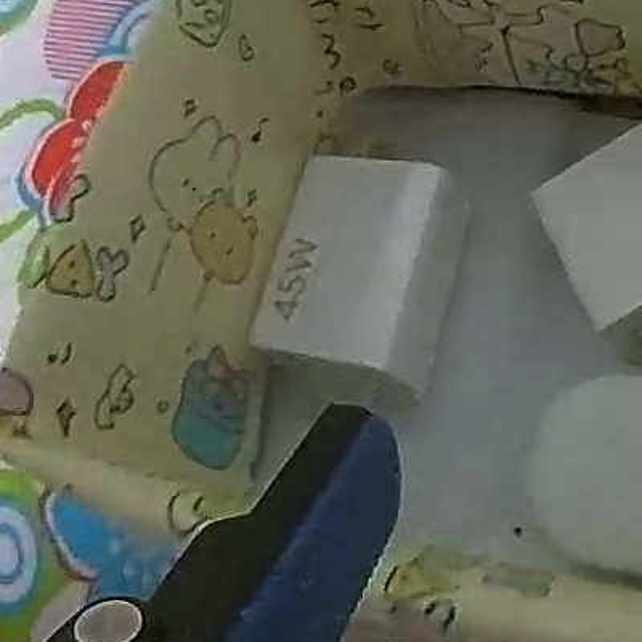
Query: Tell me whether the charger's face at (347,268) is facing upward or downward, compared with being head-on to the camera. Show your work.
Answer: Normal (right, down, forward): [-0.48, -0.34, -0.81]
Result: upward
